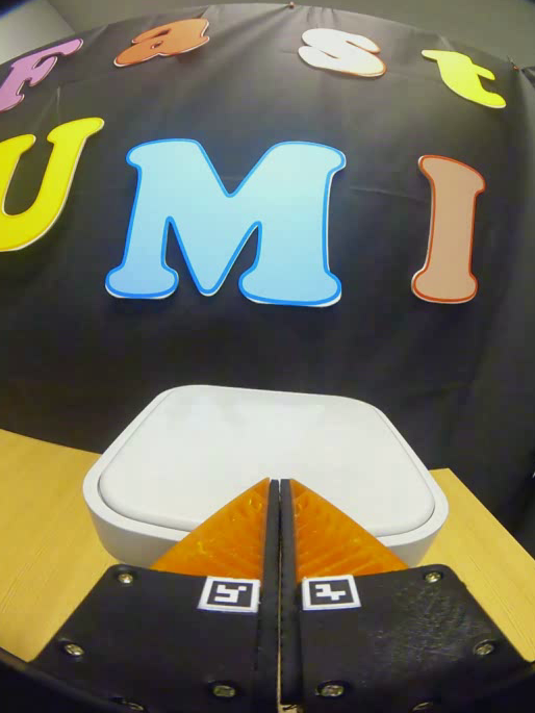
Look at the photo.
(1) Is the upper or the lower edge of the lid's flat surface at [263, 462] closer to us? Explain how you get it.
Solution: Normal (right, down, forward): [0.07, -0.97, -0.23]
Result: the lower edge
